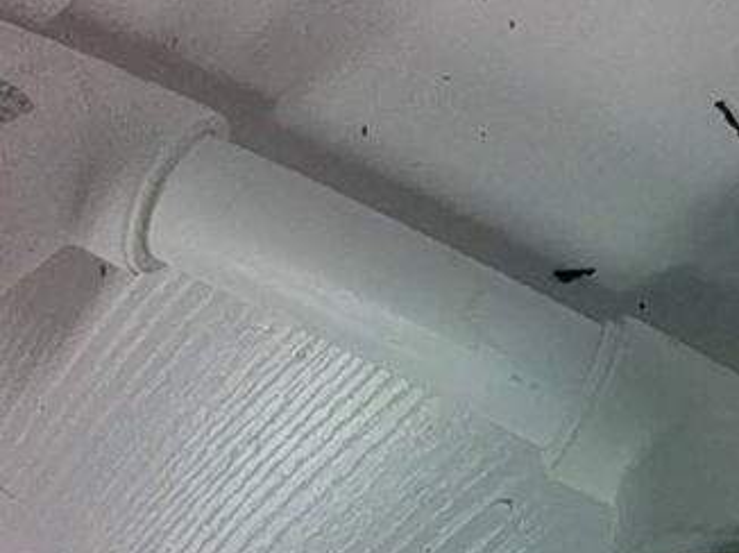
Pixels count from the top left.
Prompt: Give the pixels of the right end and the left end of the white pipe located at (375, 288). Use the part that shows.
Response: (583, 397) and (165, 181)

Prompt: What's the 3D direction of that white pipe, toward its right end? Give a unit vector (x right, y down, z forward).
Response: (0.88, 0.46, -0.14)

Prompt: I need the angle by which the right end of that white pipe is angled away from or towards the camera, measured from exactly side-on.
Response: 8 degrees towards the camera

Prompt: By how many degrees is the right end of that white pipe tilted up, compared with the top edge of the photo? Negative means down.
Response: -27

